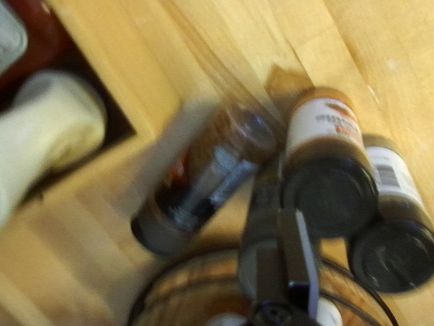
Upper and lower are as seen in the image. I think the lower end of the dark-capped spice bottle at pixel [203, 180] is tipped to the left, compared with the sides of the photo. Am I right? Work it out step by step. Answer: Ends: lower [148, 249]; upper [258, 111]
Result: Yes
